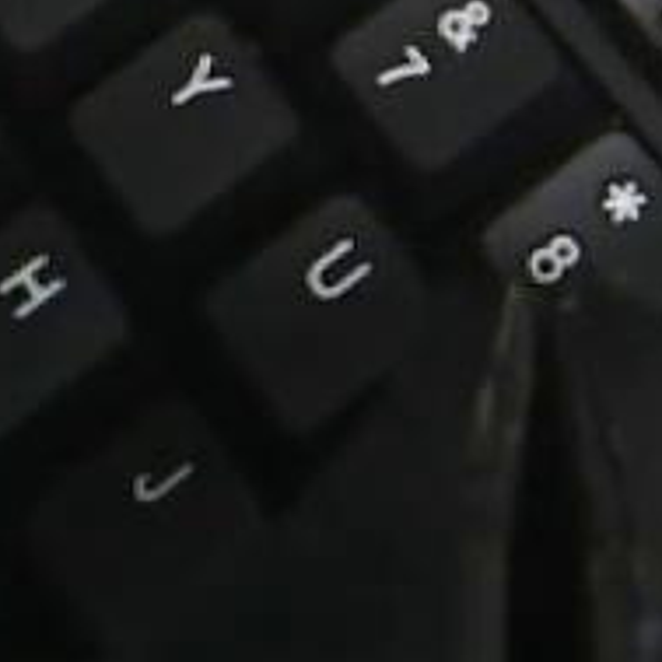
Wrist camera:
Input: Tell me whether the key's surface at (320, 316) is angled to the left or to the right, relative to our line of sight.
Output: to the left
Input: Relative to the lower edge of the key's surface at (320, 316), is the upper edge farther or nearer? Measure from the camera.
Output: farther
